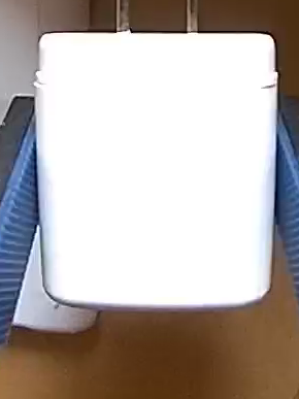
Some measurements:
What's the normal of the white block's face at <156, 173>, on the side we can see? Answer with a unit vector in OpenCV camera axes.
x=-0.06, y=0.27, z=-0.96

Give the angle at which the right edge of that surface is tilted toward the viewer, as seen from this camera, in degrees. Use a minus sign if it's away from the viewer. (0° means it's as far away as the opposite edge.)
3

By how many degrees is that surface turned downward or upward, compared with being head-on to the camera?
Down by 13°

